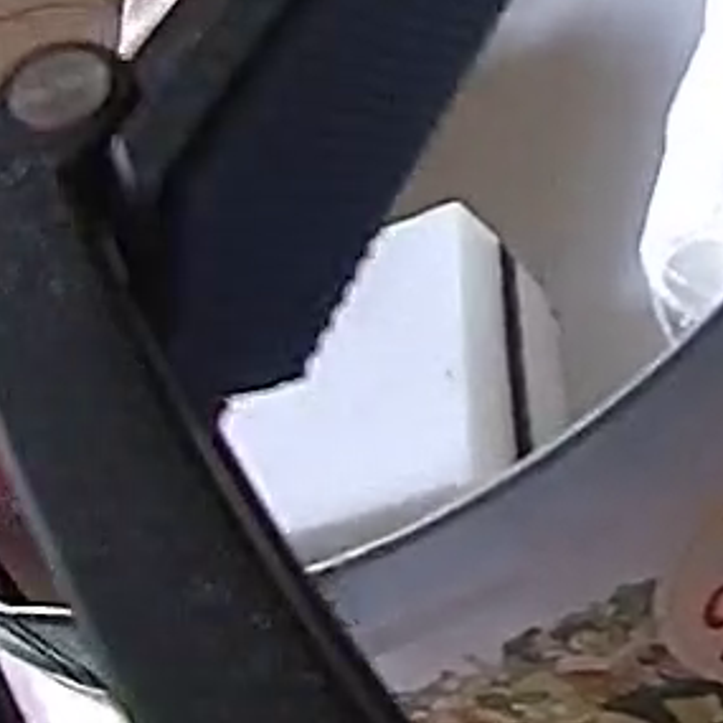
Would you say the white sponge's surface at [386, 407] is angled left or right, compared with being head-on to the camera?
Left
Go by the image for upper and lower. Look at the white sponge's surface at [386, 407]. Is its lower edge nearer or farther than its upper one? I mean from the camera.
Nearer
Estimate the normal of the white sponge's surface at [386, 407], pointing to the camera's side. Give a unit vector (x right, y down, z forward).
(-0.59, -0.55, -0.59)
